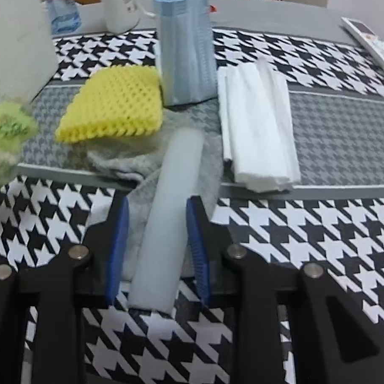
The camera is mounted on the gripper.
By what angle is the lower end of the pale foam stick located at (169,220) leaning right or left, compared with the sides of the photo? 12 degrees left
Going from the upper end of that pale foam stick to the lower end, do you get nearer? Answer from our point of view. Yep
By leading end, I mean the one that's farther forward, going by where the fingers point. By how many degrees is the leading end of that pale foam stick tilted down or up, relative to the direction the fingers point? 43 degrees up
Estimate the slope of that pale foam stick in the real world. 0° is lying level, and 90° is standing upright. 9 degrees
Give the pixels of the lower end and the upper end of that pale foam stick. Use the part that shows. (148,311) and (187,127)
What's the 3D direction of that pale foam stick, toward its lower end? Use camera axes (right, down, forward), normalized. [-0.15, 0.92, -0.36]
